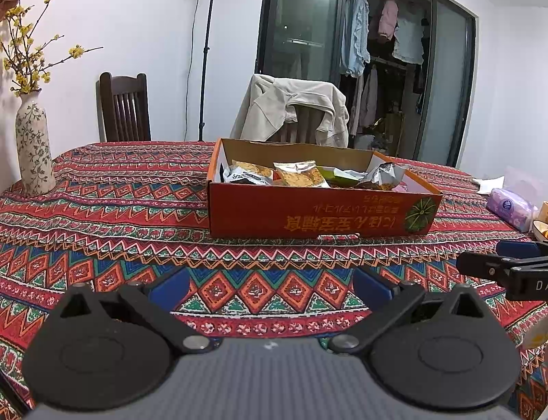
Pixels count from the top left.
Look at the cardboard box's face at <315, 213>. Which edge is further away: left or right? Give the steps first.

Normal (right, down, forward): [0.14, 0.52, -0.84]
Result: Right.

